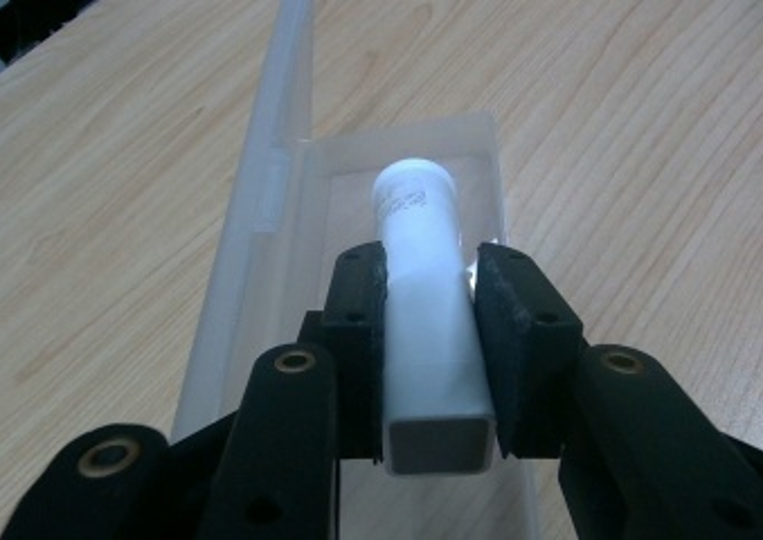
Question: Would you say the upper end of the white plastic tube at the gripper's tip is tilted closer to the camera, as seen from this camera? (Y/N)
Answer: N

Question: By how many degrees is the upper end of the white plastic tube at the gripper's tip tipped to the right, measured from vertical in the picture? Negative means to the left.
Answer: -4

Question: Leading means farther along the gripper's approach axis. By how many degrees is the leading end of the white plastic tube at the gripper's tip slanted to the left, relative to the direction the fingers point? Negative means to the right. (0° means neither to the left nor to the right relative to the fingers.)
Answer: -1

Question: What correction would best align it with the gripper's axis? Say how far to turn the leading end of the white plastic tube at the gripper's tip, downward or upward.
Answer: turn it down by 29°

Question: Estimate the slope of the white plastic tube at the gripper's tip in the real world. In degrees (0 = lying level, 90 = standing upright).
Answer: 12°

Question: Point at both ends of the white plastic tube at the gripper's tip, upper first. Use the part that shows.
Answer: column 419, row 159 and column 441, row 474

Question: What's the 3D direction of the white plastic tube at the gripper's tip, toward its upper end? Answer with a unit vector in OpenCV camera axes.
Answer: (0.02, -0.72, 0.69)

